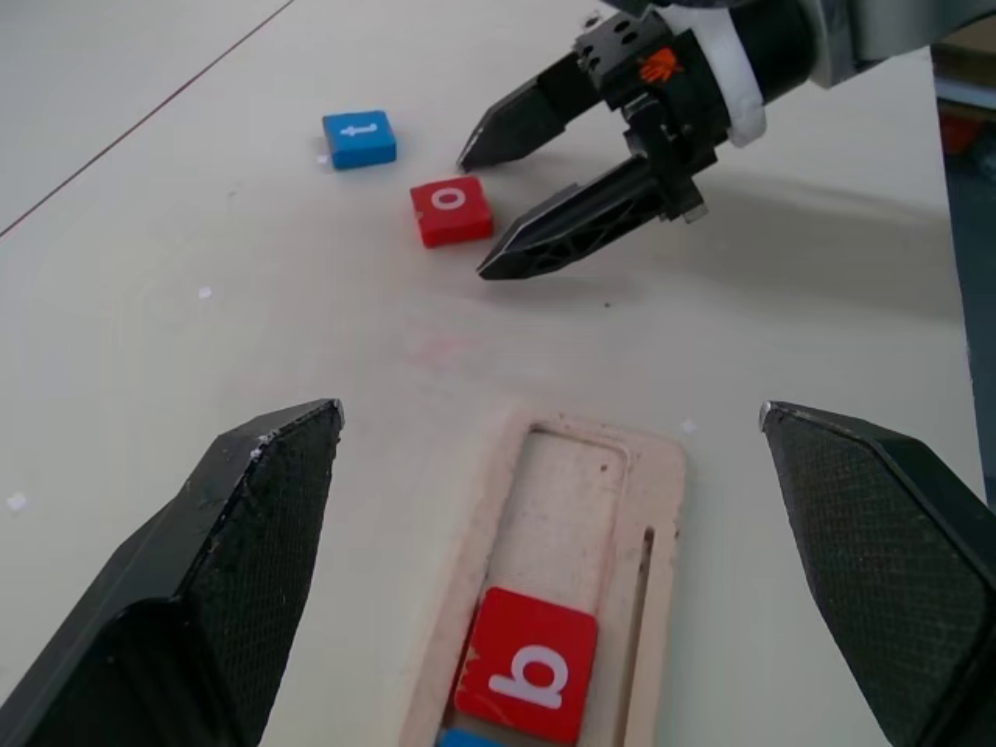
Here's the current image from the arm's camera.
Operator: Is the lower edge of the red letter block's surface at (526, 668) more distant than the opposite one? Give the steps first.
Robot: Normal (right, down, forward): x=0.02, y=-0.57, z=-0.82
Result: No.
